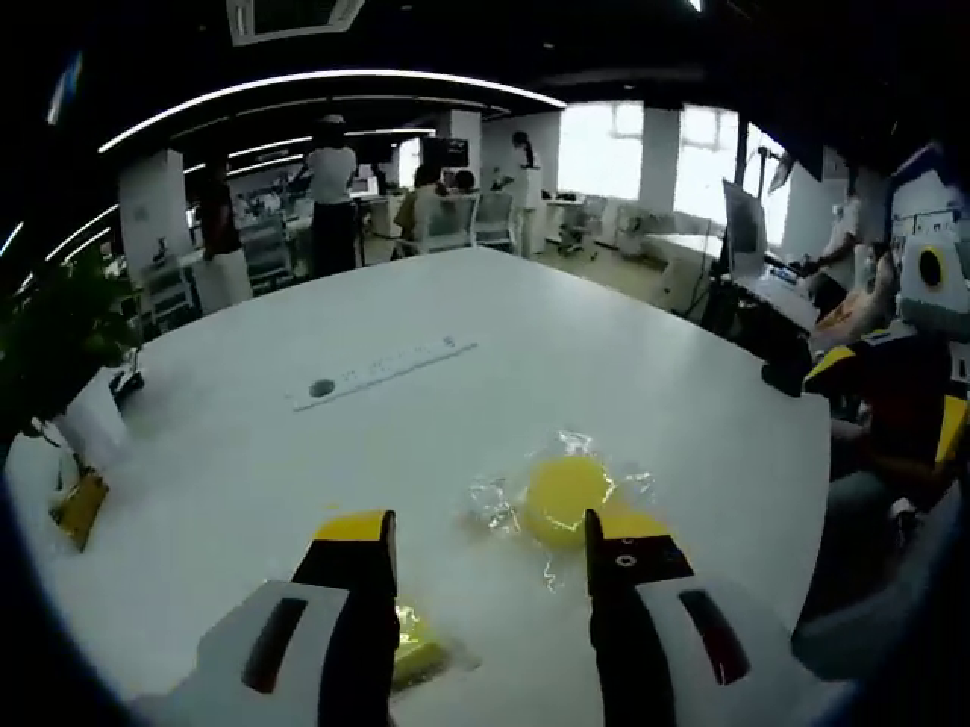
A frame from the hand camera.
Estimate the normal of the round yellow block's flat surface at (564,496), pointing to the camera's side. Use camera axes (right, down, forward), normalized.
(-0.03, -0.83, -0.56)
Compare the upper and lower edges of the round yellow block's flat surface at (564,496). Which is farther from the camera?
Upper
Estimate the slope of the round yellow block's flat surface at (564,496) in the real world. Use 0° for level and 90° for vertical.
2°
